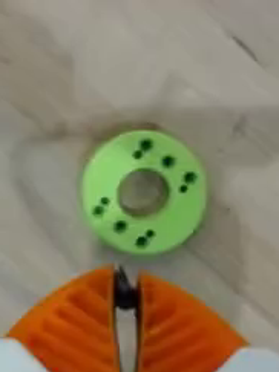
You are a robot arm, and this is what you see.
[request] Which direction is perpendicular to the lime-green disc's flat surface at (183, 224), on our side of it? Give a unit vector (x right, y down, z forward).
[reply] x=0.05, y=0.12, z=-0.99
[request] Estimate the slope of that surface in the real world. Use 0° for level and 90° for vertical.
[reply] 1 degree.
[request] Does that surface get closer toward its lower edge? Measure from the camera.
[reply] No.
